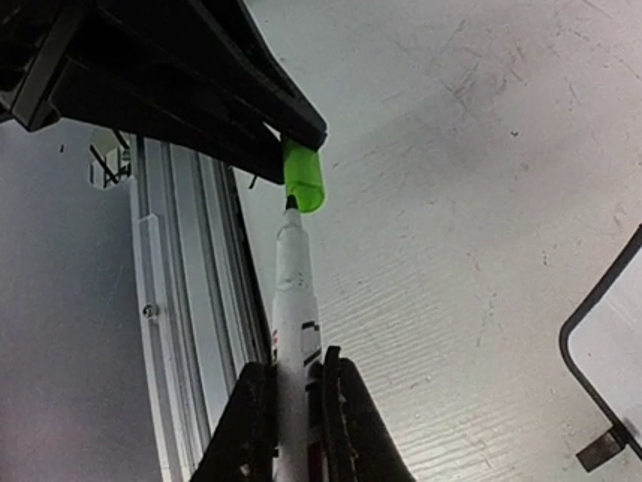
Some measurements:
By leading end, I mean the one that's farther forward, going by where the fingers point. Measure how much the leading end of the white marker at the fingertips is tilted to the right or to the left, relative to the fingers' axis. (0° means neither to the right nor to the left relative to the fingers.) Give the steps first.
Ends: upper x=294, y=198; lower x=298, y=481
Axis, lower to upper (right, down, forward): x=-0.05, y=-0.64, z=0.77
Fingers: x=-0.04, y=-0.63, z=0.78
Result: 0°.
